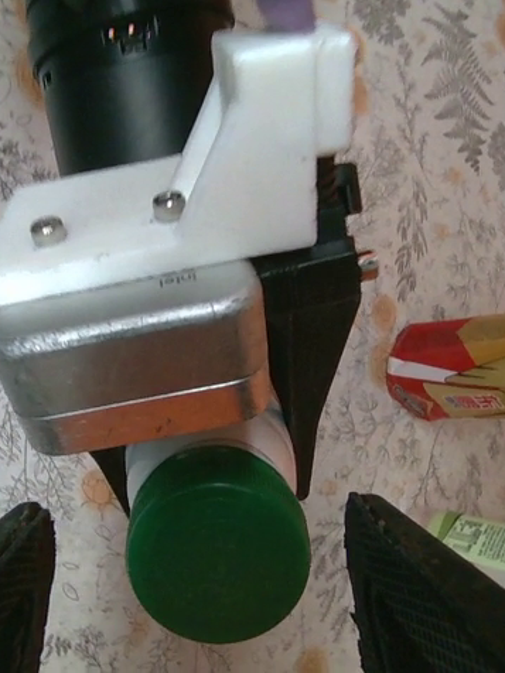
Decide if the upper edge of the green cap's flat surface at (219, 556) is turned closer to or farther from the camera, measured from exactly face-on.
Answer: Closer.
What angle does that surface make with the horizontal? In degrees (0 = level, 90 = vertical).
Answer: 33°.
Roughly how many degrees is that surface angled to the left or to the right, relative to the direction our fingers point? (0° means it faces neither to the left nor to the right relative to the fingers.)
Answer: 0°.
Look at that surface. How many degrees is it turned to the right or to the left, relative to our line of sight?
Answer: 3° right.
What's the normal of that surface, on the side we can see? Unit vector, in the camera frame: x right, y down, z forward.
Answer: (0.10, 0.19, -0.98)
